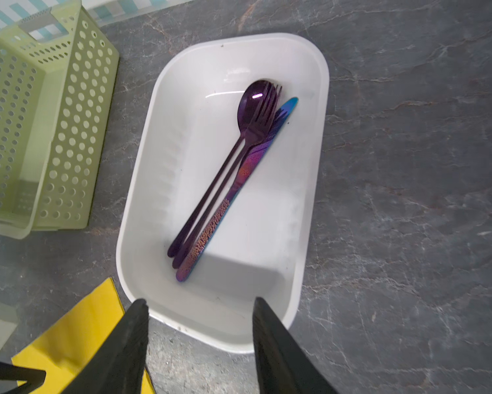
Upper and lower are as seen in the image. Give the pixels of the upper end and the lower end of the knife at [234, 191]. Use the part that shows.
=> [294, 96] and [177, 279]
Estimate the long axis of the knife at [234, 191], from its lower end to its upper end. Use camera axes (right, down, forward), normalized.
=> x=0.56, y=-0.83, z=0.04
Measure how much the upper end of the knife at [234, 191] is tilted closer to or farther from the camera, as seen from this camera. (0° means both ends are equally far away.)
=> 2° farther from the camera
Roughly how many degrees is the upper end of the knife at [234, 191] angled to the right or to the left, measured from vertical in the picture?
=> 33° to the right
